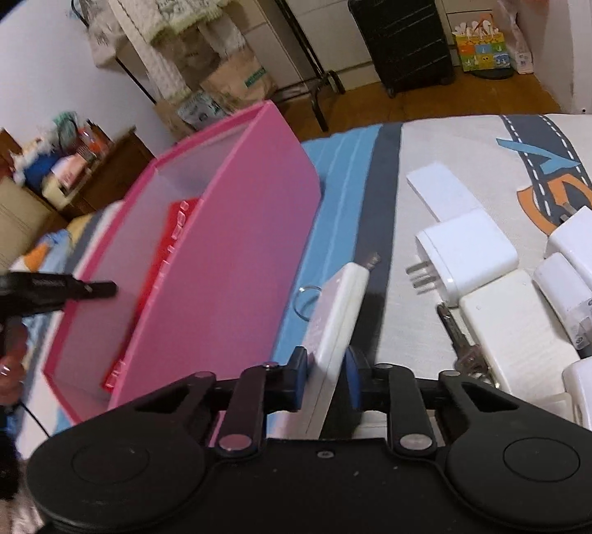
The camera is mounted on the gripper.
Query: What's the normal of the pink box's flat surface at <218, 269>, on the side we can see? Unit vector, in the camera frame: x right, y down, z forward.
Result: (0.81, -0.09, -0.57)
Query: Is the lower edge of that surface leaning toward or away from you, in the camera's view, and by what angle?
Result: 7 deg toward
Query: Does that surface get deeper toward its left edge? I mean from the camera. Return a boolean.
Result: false
